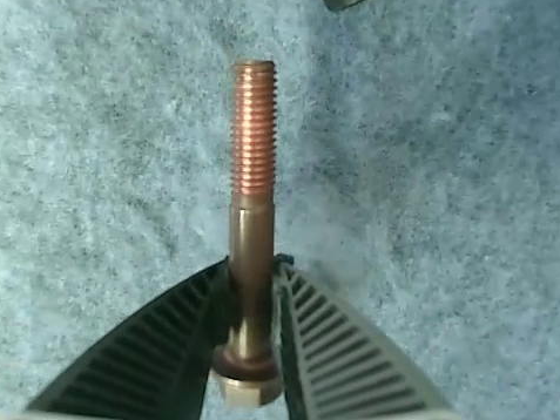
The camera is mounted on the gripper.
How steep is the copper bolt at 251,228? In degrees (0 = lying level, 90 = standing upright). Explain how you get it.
Ends: lower 248,405; upper 255,61
Axis, upper to lower (right, down, forward): x=-0.03, y=0.97, z=0.23
Up: x=0.10, y=0.48, z=-0.87
Result: 16°
